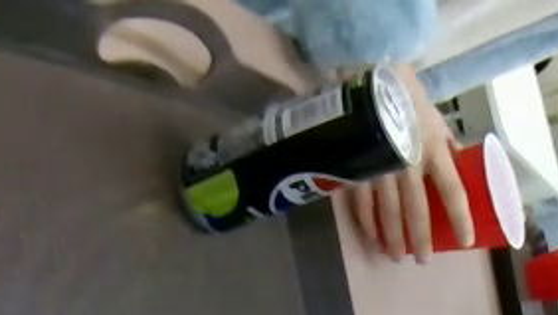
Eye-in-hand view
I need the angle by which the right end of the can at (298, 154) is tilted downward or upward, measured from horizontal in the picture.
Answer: Up by 21°.
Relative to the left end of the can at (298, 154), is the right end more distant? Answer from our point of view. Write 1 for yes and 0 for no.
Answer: 0
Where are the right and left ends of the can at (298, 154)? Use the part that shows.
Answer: (416, 113) and (181, 201)
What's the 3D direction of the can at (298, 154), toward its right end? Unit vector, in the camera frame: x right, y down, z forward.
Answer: (0.86, -0.33, -0.40)
